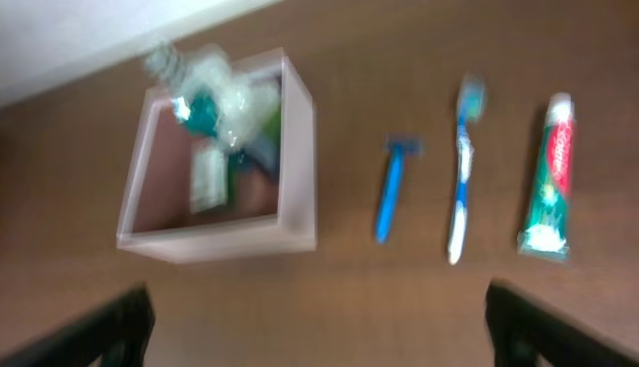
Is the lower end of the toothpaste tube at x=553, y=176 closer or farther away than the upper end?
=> Closer.
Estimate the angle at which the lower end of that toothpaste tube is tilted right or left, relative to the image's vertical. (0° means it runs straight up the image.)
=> Left by 8 deg.
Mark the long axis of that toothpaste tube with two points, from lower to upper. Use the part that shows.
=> x=542, y=256 and x=564, y=93
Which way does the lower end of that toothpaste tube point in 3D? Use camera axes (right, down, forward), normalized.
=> (-0.27, 0.94, -0.20)
